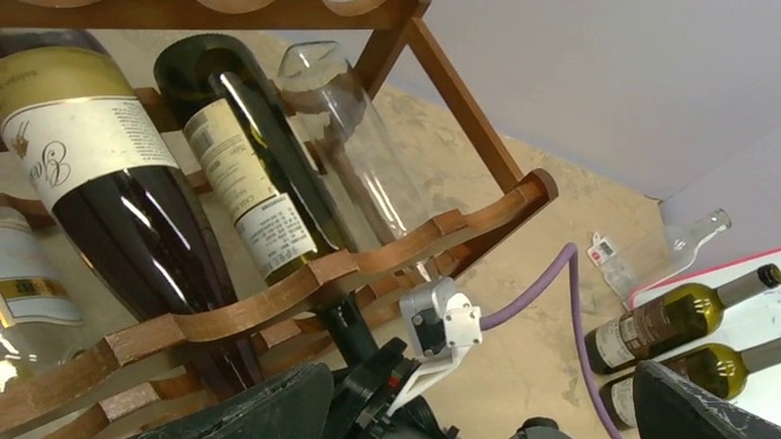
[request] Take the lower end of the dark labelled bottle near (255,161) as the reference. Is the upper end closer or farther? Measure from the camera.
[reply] farther
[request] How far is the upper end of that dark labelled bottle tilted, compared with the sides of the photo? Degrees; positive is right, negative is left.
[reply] -27
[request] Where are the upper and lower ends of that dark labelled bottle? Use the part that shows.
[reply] (191,36) and (309,267)
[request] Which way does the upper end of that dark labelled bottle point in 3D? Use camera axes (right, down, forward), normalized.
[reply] x=-0.44, y=-0.87, z=0.22
